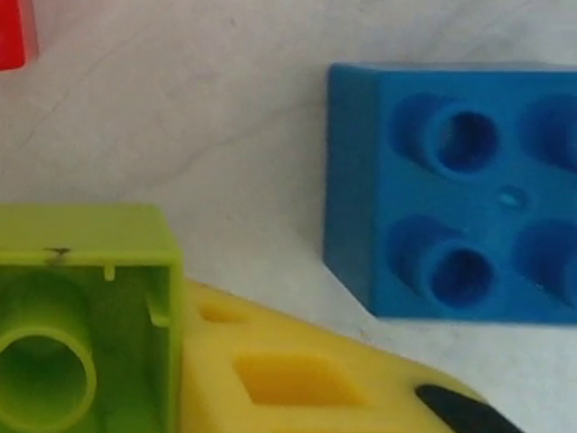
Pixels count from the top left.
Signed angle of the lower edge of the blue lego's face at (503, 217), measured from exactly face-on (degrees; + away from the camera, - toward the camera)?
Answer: 13
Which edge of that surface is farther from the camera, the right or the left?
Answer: right
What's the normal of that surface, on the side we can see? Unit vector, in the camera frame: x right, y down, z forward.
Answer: (0.23, 0.23, -0.95)
